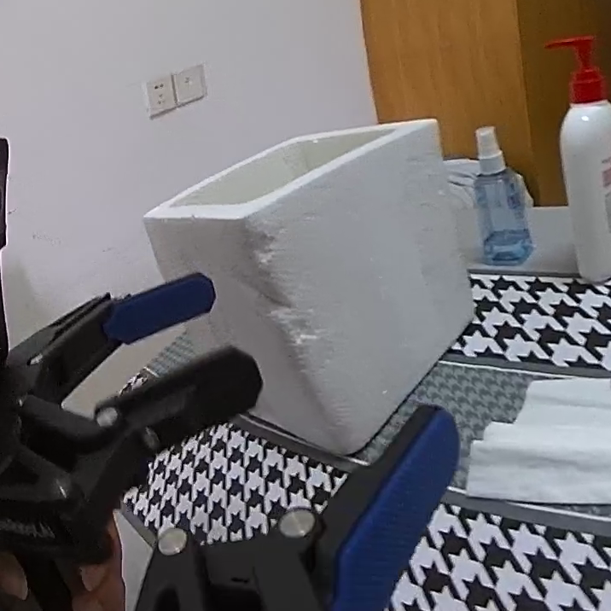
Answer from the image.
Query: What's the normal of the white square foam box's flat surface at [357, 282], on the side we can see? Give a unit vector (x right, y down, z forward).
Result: x=0.61, y=0.10, z=-0.79
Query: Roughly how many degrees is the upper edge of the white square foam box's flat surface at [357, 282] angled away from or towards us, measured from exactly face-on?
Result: Towards us by 6°.
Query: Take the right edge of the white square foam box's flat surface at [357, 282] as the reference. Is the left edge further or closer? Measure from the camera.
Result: Closer.
